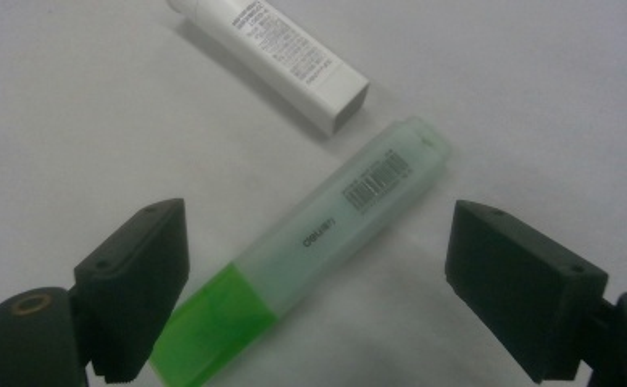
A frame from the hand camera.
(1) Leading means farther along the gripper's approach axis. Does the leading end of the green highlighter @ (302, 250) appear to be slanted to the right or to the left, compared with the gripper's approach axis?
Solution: To the right
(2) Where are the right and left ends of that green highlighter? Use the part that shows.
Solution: (435, 131) and (158, 376)
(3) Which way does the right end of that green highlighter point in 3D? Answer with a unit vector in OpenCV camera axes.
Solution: x=0.74, y=-0.65, z=0.16
